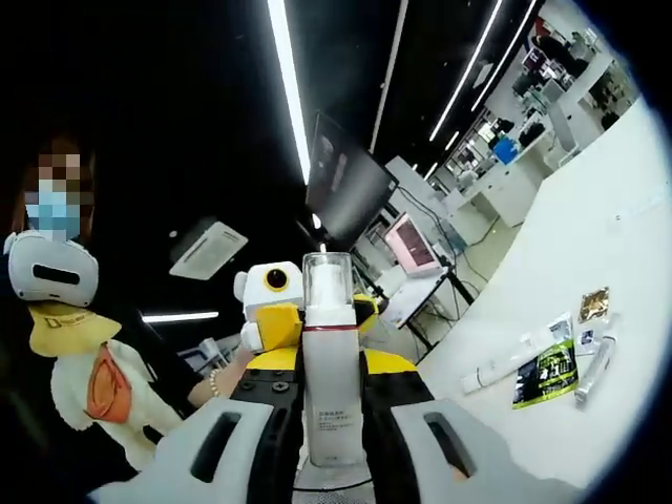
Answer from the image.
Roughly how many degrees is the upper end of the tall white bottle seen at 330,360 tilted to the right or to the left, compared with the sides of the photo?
3° left
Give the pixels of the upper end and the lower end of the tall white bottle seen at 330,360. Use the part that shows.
326,253 and 335,465
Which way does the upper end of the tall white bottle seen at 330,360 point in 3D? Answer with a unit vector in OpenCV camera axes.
[-0.05, -0.94, 0.34]
